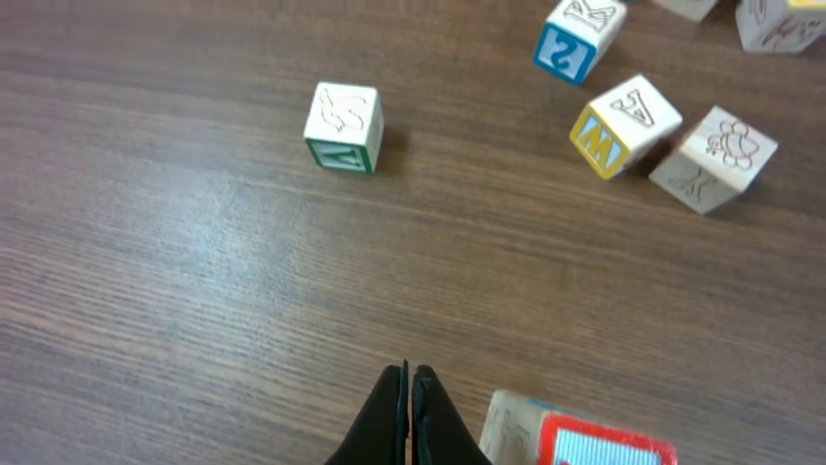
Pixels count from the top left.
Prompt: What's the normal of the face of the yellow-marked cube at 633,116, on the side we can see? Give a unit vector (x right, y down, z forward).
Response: x=-0.04, y=-0.31, z=-0.95

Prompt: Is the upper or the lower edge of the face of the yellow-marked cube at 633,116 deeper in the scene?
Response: The upper edge.

